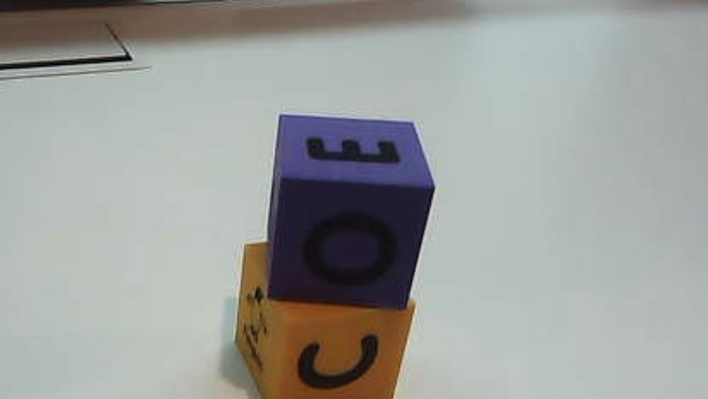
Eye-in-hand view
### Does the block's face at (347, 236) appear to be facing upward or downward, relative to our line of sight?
down

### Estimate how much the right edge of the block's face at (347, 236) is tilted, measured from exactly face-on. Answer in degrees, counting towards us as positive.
-5

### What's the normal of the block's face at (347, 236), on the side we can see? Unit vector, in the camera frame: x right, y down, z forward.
(0.09, 0.50, -0.86)

